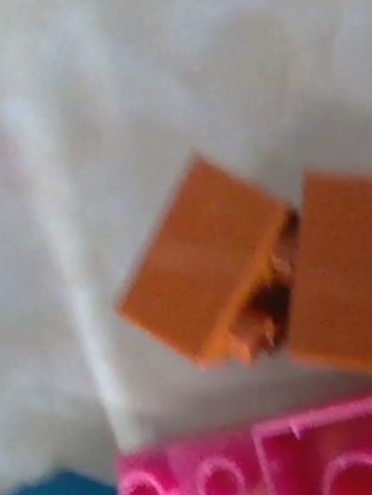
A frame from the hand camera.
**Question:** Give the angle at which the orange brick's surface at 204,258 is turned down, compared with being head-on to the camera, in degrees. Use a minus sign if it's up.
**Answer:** -2

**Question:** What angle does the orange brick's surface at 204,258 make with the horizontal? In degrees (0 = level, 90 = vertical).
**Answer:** 0 degrees

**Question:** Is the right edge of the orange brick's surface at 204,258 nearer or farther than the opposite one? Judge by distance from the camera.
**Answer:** nearer

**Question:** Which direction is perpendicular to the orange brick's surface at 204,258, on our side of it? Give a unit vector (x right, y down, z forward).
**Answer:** [-0.40, -0.05, -0.92]

